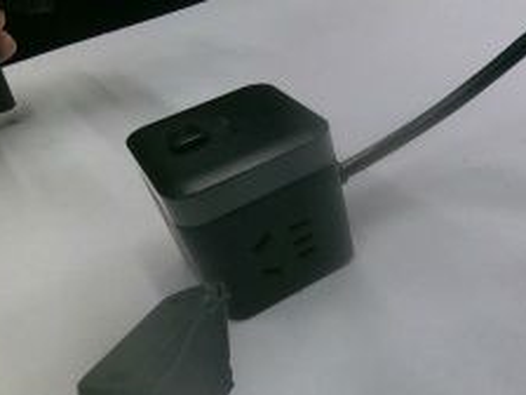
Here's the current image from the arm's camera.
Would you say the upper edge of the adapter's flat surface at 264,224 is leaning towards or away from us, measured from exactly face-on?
towards
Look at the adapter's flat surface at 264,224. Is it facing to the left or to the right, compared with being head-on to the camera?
right
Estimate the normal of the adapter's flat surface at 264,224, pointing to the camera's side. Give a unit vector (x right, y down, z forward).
x=0.40, y=0.41, z=-0.82
